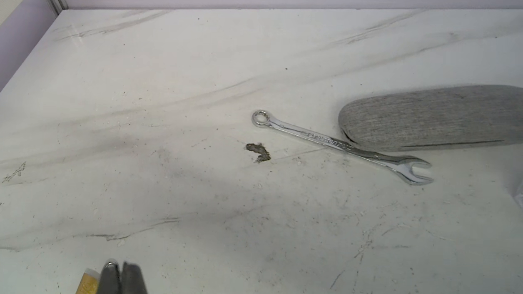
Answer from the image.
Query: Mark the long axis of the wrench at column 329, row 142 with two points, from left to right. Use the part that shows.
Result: column 251, row 116 and column 435, row 177
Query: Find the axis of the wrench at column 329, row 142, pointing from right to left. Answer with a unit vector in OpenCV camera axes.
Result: (-0.92, -0.36, 0.15)
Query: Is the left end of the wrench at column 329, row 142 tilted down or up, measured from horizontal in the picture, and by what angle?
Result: up by 18 degrees
